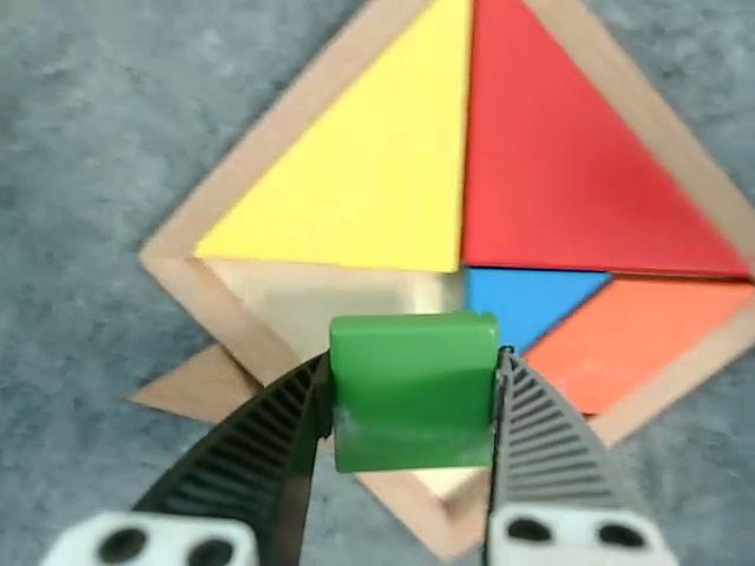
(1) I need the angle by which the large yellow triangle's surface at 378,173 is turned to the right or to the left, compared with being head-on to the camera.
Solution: 8 degrees to the left
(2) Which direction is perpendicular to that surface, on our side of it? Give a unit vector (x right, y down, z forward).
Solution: x=-0.14, y=0.24, z=-0.96
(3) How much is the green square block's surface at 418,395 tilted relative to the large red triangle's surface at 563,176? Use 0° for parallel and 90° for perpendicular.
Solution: 5 degrees
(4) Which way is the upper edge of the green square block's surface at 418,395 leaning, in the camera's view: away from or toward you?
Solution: toward me
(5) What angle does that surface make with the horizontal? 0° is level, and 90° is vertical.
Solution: 5 degrees
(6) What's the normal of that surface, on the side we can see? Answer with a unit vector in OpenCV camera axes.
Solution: x=-0.06, y=0.29, z=-0.96
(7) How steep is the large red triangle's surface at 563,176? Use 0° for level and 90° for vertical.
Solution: 1 degree
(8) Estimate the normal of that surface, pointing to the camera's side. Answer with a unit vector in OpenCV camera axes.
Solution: x=-0.10, y=0.22, z=-0.97
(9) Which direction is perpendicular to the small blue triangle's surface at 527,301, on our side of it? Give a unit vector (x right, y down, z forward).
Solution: x=-0.13, y=0.26, z=-0.96
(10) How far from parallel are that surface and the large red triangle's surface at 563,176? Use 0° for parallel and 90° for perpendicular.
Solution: 3 degrees
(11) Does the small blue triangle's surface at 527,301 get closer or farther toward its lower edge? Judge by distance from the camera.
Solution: farther
